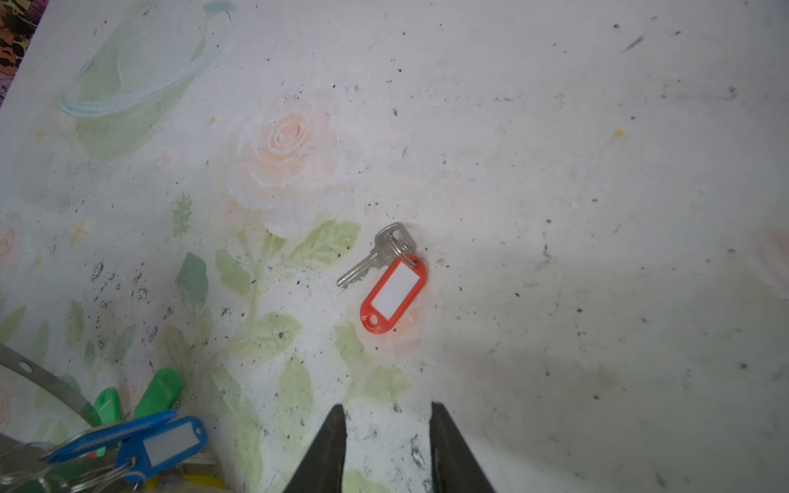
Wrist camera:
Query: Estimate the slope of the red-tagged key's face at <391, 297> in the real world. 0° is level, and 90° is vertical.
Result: 3°
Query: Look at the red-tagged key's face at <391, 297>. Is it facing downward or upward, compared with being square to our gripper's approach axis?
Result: Up
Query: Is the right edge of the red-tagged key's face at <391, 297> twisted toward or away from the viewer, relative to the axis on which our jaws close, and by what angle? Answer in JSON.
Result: {"direction": "toward", "degrees": 16}
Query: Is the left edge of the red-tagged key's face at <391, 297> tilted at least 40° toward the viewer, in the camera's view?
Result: Nope
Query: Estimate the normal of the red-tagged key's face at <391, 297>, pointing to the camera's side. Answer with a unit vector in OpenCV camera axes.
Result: (-0.25, -0.21, -0.94)
